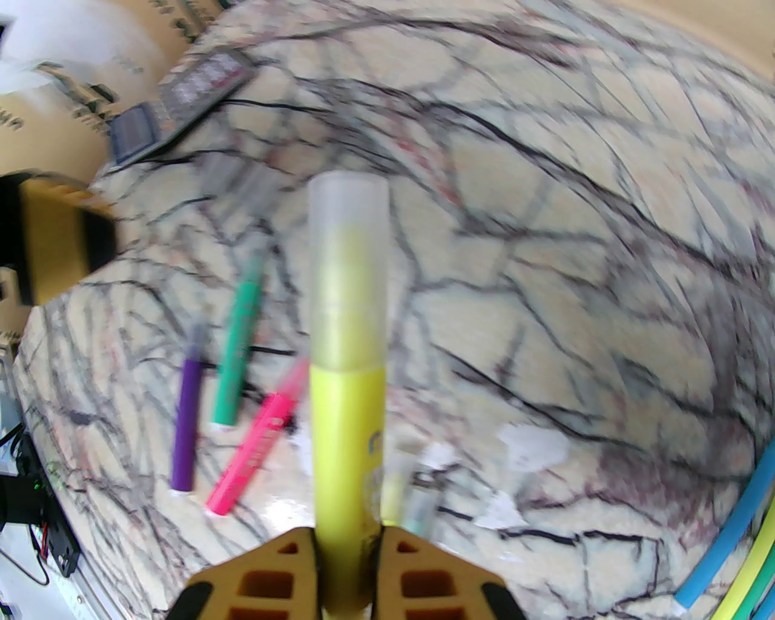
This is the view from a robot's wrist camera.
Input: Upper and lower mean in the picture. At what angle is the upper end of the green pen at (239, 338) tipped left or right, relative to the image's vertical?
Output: Right by 12°
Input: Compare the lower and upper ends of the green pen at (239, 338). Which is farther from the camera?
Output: The upper end
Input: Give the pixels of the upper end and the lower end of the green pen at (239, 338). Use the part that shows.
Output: (260, 247) and (223, 429)
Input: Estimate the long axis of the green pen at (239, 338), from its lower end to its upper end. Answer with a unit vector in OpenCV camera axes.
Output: (0.12, -0.95, 0.30)
